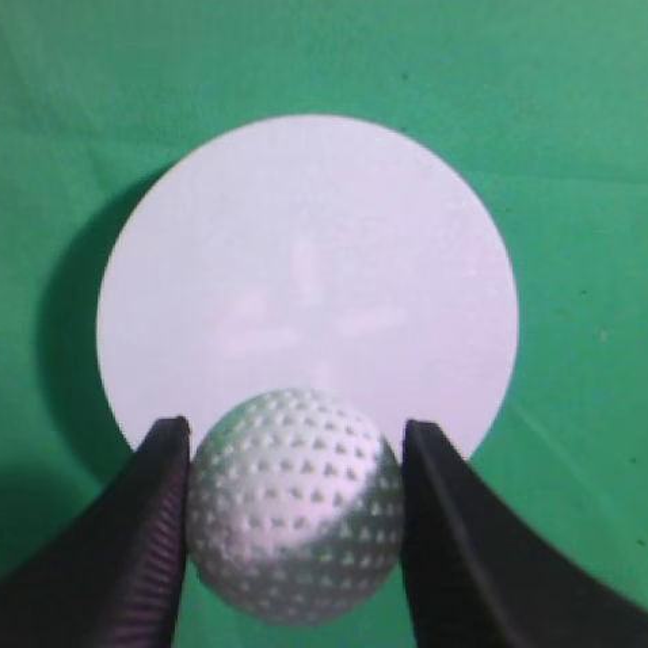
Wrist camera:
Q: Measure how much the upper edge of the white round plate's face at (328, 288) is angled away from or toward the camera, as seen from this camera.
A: Toward by 3 deg
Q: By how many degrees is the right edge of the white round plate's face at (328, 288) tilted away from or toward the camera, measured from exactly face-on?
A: Away by 9 deg
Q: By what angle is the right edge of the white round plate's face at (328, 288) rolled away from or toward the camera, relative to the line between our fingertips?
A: Away by 6 deg
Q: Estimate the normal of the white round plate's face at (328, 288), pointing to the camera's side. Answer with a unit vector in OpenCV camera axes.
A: x=0.15, y=0.10, z=-0.98
